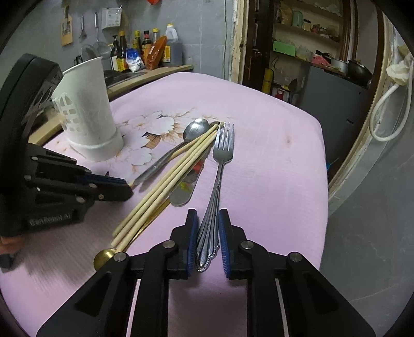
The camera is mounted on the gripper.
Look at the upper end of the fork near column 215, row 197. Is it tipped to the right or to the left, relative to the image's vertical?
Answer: right
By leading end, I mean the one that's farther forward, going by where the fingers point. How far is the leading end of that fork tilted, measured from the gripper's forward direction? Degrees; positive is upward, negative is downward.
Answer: 30
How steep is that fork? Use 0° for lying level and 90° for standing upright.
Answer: 2°
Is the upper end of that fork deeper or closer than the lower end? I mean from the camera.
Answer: deeper
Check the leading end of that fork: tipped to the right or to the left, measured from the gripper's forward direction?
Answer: right
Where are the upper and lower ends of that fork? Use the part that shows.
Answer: column 228, row 123 and column 200, row 271
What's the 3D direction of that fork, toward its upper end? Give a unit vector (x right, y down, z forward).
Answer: [0.18, -0.68, 0.71]
